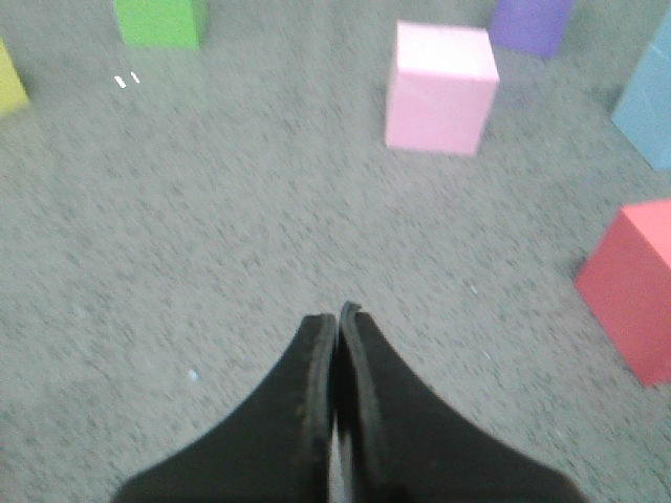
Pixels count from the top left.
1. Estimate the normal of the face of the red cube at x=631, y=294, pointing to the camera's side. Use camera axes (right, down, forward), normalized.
x=-0.97, y=0.16, z=-0.19
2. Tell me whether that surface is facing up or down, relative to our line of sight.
Down.
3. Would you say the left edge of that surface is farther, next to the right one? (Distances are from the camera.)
Yes.
